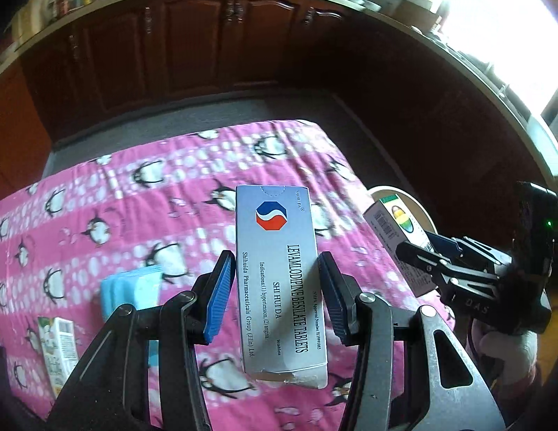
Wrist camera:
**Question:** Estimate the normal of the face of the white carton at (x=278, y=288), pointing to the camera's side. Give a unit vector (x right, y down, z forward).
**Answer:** [0.11, -0.44, -0.89]

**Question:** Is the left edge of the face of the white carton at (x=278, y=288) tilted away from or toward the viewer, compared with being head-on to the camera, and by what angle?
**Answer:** toward by 7 degrees

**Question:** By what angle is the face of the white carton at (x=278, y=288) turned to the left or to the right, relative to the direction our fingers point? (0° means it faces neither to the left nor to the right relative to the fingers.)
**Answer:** right by 7 degrees

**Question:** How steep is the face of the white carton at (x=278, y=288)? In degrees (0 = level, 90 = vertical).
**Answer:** 5 degrees

